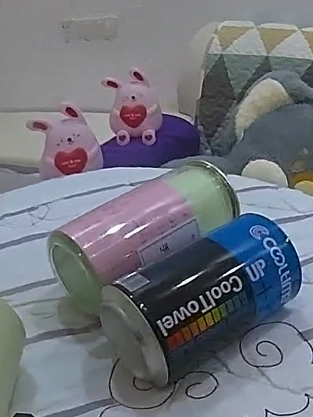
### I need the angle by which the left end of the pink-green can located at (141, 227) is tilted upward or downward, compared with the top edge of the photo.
28° downward.

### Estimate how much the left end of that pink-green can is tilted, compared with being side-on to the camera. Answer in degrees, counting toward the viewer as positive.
31

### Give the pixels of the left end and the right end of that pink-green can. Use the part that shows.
(55, 275) and (229, 181)

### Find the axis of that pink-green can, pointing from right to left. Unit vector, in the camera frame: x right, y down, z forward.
(-0.75, 0.39, -0.53)

